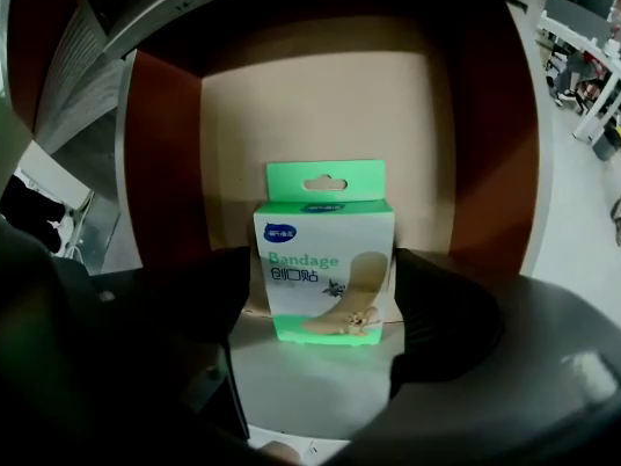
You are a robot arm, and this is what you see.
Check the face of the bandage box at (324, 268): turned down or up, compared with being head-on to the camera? down
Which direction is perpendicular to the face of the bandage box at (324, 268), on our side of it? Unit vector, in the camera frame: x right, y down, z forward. x=-0.12, y=0.45, z=-0.89
